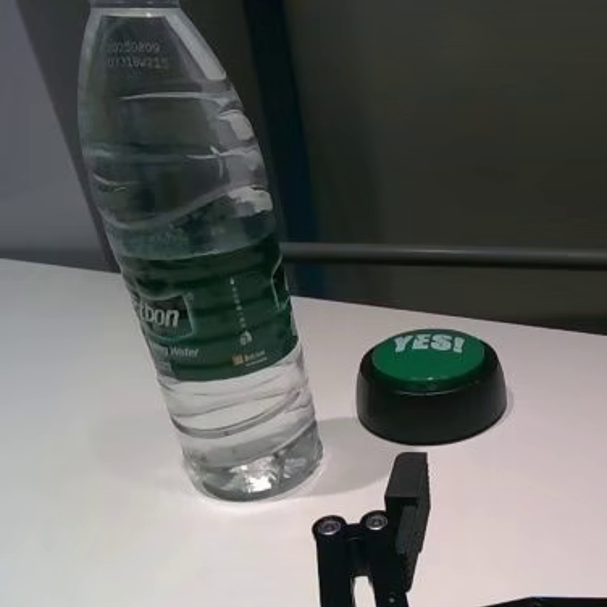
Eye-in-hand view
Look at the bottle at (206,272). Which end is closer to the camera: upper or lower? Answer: Upper.
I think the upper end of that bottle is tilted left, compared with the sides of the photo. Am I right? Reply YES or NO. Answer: YES
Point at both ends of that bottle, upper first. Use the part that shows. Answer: (126,0) and (271,495)
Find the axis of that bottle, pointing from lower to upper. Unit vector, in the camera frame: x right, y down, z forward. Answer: (-0.17, -0.92, -0.36)
